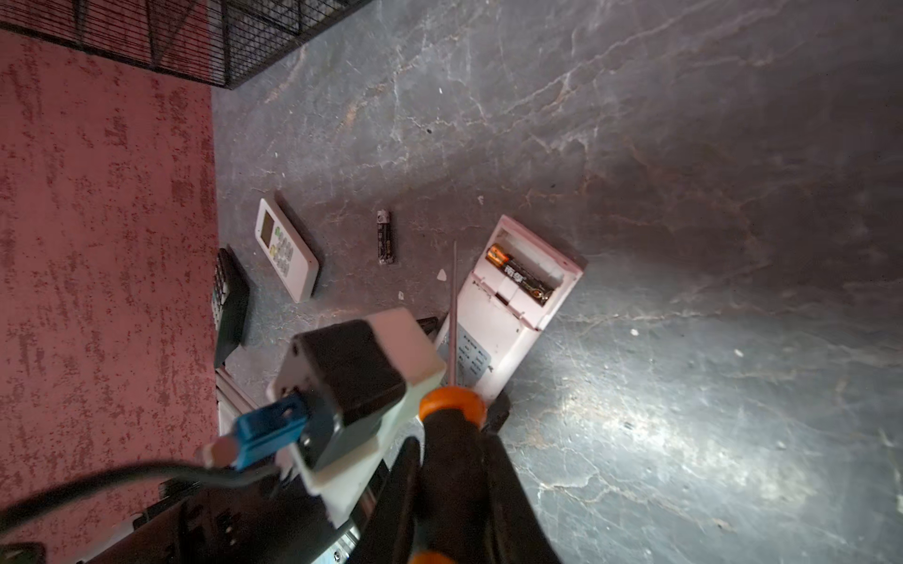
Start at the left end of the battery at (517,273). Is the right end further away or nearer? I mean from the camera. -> Nearer.
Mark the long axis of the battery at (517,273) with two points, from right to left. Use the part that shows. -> (548,299) and (488,248)
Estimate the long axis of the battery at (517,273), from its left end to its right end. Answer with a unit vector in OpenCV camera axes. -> [0.67, 0.62, -0.42]
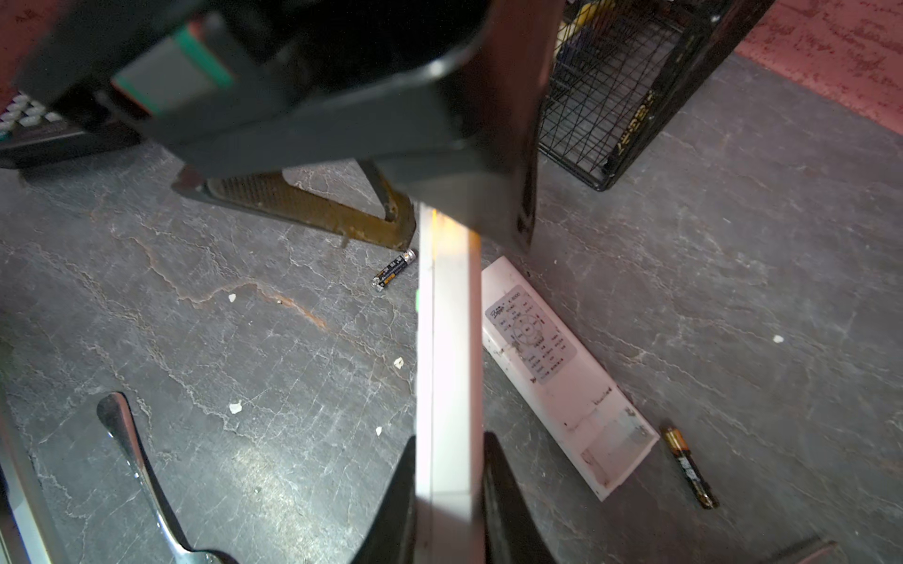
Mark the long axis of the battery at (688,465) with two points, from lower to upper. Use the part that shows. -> (711,509) and (667,426)
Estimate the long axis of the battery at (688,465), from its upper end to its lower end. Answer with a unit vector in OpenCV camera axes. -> [0.35, 0.88, -0.32]
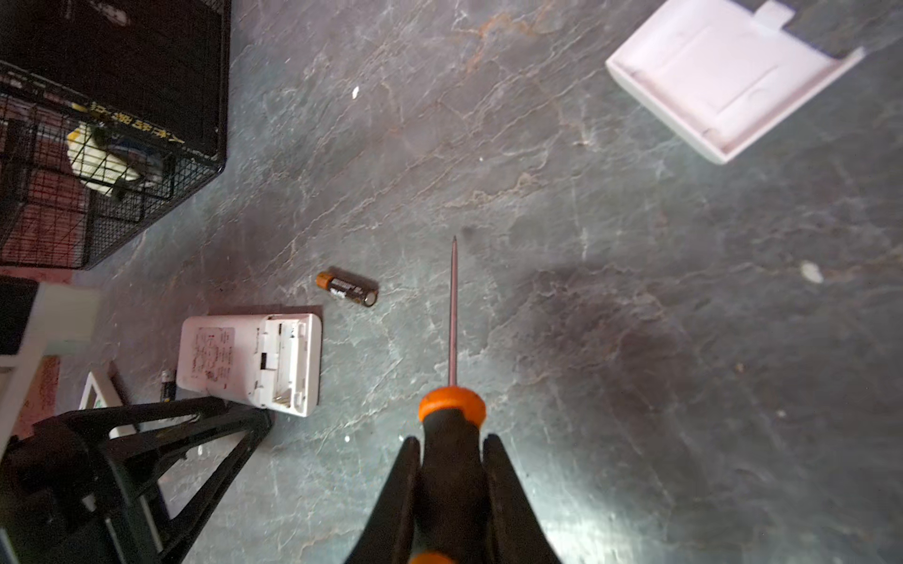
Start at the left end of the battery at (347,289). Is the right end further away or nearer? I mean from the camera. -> Nearer.
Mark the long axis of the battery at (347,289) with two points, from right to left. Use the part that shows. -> (376,300) and (316,277)
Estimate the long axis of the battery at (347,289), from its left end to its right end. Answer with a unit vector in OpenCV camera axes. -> [0.84, 0.24, -0.48]
